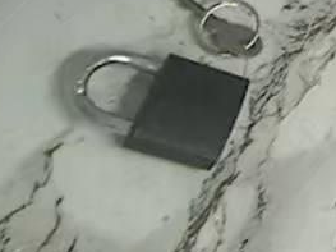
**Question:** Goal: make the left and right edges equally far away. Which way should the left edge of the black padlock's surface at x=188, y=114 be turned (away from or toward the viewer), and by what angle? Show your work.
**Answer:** Normal (right, down, forward): (0.20, -0.40, -0.89)
Result: turn it 14 degrees away from the viewer

